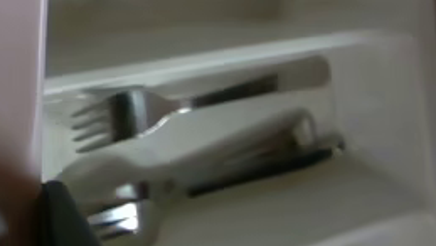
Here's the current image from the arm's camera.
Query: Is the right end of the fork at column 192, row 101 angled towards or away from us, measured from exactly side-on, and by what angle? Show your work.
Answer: Ends: right column 329, row 69; left column 70, row 129
Axis, left to right (right, down, forward): x=0.74, y=-0.22, z=0.63
Result: Away from us by 40°
